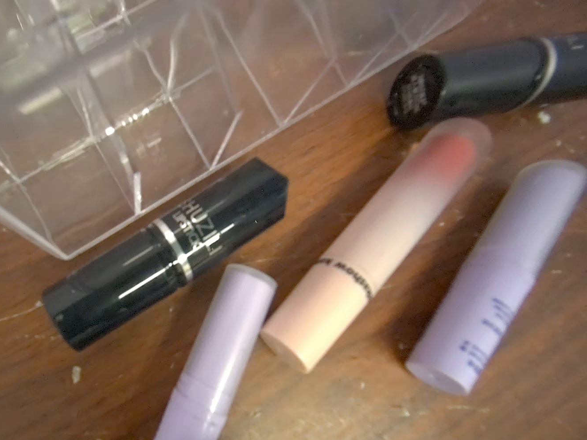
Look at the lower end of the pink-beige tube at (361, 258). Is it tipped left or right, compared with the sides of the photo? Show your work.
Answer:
Ends: lower (280, 357); upper (476, 120)
Result: left
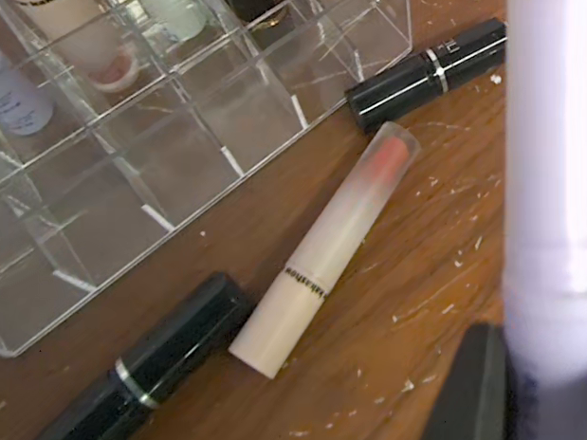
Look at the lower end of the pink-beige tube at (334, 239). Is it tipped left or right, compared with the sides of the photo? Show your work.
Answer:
Ends: lower (250, 367); upper (406, 131)
Result: left
